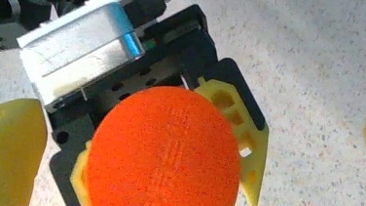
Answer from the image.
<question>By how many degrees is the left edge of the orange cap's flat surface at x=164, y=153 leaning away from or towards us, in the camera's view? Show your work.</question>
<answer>Normal (right, down, forward): [-0.02, -0.25, -0.97]
Result: away by 4°</answer>
